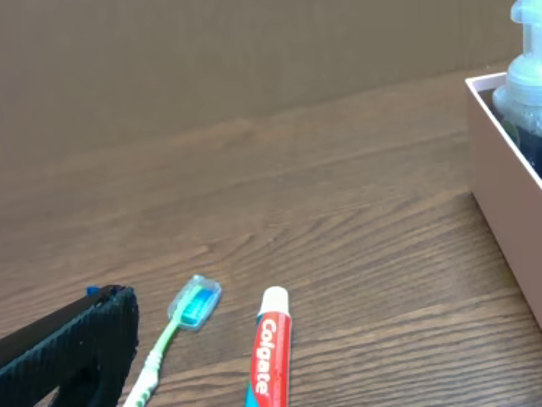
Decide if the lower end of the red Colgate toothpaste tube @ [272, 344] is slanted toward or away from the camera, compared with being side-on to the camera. toward the camera
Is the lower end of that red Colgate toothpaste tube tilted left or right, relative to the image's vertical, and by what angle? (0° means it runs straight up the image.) left by 5 degrees
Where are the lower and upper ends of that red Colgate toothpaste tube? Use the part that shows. [266, 406] and [276, 286]
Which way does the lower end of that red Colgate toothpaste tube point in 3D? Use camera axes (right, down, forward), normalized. x=-0.07, y=0.68, z=-0.73
